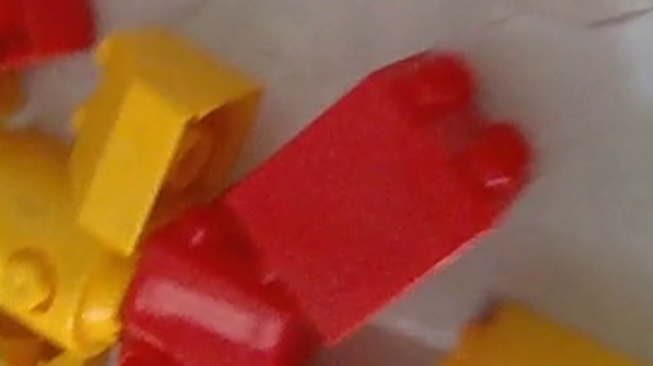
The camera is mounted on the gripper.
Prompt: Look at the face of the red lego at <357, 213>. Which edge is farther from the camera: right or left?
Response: The left edge.

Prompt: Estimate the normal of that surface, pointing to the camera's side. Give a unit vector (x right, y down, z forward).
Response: x=-0.40, y=0.20, z=-0.90

